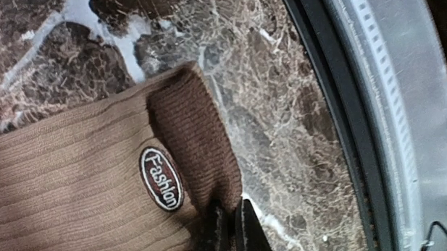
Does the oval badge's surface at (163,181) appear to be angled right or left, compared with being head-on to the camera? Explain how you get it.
Normal (right, down, forward): [0.55, -0.04, -0.83]
Result: Right
